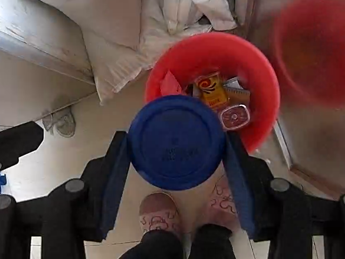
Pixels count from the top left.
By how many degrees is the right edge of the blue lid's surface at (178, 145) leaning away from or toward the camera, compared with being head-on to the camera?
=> Toward the camera by 2 degrees.
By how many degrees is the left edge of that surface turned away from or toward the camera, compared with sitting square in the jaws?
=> Away from the camera by 2 degrees.
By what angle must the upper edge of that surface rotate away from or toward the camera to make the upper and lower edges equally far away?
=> 0 degrees.
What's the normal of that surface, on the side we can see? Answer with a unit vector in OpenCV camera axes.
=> (-0.06, -0.06, -1.00)
